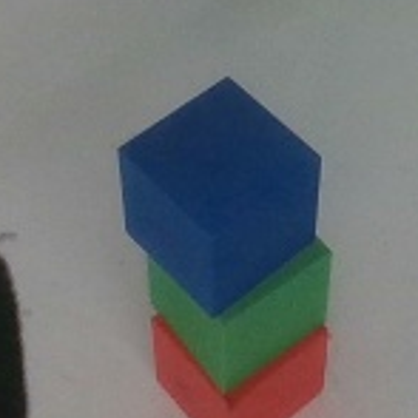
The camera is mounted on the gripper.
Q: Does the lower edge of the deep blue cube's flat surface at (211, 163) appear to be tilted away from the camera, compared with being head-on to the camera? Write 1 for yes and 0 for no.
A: 0
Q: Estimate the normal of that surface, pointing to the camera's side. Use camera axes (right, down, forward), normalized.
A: [-0.04, -0.56, -0.83]
